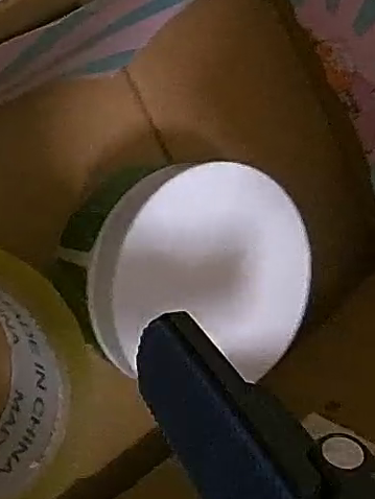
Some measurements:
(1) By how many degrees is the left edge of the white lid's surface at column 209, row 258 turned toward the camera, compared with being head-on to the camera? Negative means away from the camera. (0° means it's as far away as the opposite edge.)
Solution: 32
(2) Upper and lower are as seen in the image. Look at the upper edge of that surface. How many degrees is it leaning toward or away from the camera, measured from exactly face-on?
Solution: Toward the camera by 4°
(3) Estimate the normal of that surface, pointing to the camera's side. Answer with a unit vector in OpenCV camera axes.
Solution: [0.50, 0.05, -0.86]
